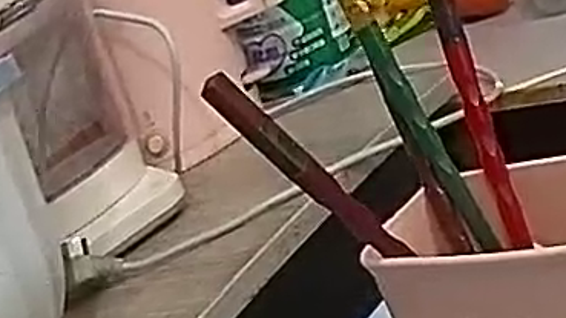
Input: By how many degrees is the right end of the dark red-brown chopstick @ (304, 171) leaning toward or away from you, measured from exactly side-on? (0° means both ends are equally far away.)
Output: 21° away from me
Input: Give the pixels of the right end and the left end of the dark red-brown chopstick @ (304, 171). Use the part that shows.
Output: (405, 261) and (206, 80)
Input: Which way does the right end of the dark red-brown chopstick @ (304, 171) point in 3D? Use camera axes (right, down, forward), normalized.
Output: x=0.72, y=0.61, z=0.33
